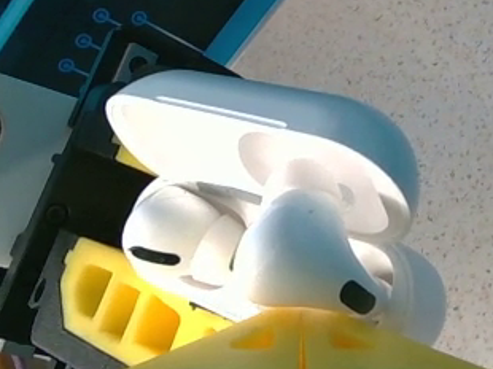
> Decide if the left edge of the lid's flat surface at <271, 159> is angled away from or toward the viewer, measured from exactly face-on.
away from the viewer
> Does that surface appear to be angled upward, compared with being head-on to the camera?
no
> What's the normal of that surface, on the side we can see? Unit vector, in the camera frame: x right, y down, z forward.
[-0.49, 0.73, -0.48]
